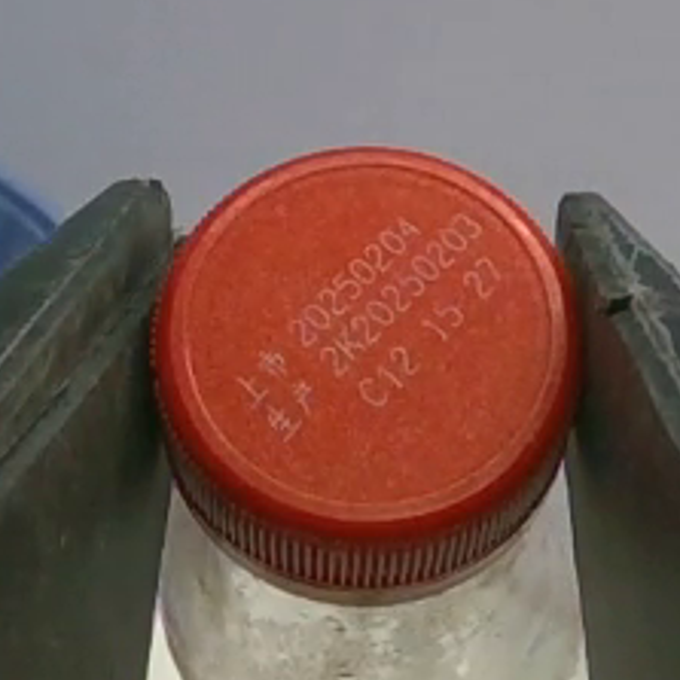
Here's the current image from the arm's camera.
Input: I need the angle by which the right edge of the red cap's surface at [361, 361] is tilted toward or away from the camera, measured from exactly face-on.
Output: 1 degree toward
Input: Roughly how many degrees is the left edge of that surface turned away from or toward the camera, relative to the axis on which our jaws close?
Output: 2 degrees toward
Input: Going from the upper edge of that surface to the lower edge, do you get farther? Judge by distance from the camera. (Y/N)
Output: N
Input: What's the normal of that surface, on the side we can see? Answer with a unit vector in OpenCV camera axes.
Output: [-0.02, -0.35, -0.94]
